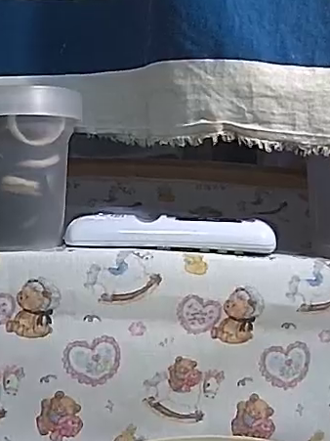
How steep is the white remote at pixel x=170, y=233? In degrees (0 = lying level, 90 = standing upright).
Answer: 0 deg
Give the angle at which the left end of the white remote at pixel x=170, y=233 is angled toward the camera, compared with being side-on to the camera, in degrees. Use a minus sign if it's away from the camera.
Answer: 0
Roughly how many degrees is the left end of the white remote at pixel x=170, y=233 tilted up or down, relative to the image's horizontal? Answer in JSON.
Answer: {"direction": "up", "degrees": 3}
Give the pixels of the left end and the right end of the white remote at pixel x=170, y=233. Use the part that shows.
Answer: x=65, y=229 and x=276, y=239
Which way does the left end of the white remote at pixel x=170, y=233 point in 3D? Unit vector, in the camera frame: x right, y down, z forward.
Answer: (-1.00, -0.03, 0.01)
